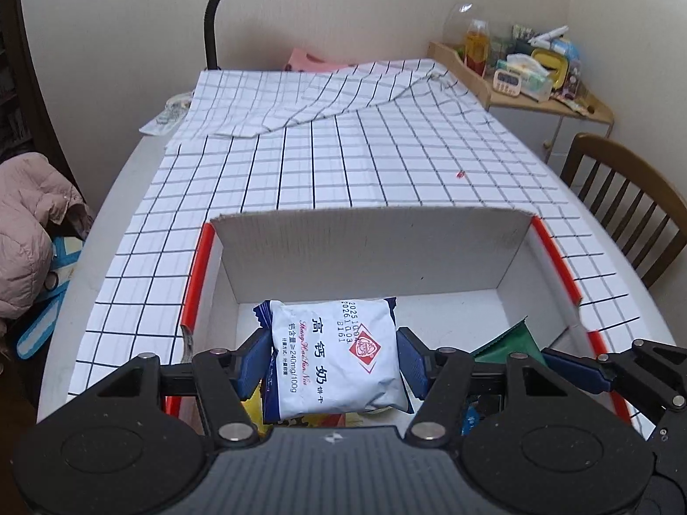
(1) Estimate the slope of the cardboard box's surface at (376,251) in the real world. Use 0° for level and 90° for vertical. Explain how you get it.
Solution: Normal (right, down, forward): x=0.08, y=0.70, z=-0.71
Up: x=0.03, y=-0.67, z=-0.74
Result: 86°.
